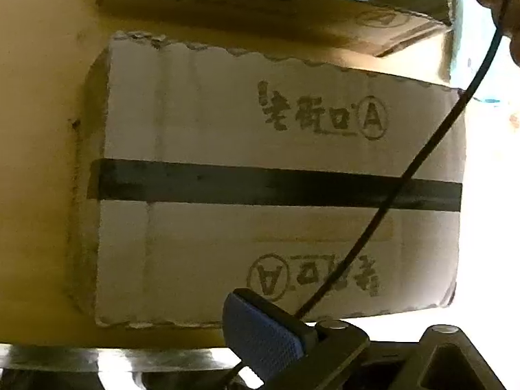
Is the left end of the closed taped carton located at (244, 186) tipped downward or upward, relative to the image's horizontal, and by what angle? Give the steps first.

Ends: left (91, 179); right (396, 193)
Result: 3° up

